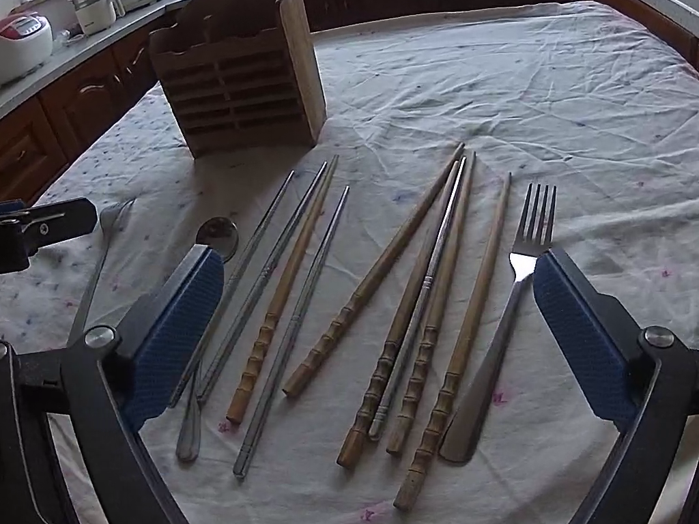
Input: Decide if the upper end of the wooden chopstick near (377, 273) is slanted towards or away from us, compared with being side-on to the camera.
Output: away from us
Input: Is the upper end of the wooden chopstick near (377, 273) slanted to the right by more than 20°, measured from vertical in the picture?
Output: yes
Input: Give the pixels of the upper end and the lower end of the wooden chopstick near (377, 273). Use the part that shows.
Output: (462, 145) and (287, 396)
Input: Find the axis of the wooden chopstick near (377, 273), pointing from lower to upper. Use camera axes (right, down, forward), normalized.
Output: x=0.52, y=-0.68, z=0.51
